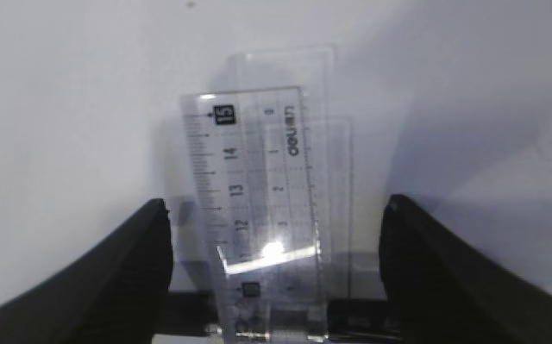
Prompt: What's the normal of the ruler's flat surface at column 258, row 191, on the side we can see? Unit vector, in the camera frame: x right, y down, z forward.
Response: [-0.07, 0.47, -0.88]

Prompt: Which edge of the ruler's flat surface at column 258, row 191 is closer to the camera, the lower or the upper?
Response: upper

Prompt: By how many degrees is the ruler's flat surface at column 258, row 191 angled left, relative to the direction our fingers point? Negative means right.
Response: 5

